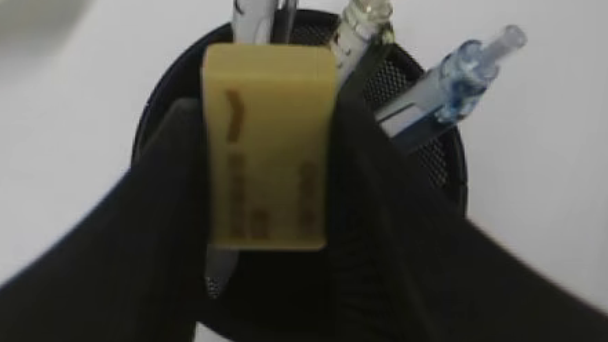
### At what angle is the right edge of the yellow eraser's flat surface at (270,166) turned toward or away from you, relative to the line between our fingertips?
Toward by 2 degrees

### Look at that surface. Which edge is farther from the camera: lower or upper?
Lower

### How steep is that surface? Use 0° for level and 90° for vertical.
38 degrees

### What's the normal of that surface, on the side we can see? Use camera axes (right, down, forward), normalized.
(0.03, 0.52, -0.85)

